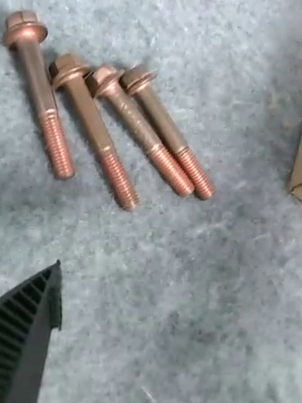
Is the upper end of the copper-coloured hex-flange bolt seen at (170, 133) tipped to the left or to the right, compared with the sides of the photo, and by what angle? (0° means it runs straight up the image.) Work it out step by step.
Ends: upper (129, 69); lower (211, 196)
Result: To the left by 33 degrees

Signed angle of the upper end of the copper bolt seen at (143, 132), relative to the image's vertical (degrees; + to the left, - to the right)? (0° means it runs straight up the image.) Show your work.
Ends: upper (96, 69); lower (189, 194)
Result: 37

